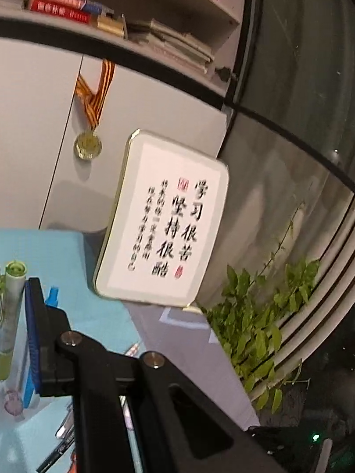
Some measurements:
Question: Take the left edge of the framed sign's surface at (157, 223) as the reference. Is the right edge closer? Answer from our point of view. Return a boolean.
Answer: False

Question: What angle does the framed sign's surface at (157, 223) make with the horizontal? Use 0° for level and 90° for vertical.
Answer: 65 degrees

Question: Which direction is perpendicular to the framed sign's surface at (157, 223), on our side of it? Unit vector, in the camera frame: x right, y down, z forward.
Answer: [0.52, 0.22, -0.82]

